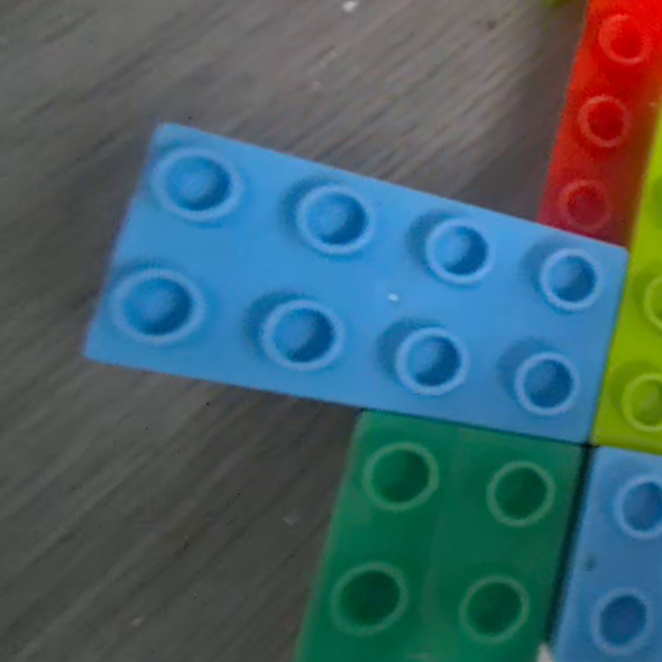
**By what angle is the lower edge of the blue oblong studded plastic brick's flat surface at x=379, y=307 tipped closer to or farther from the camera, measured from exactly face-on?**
closer by 5°

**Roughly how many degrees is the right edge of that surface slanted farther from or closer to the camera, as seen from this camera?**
closer by 8°

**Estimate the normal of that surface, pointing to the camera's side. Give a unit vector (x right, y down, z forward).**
[-0.18, -0.06, -0.98]

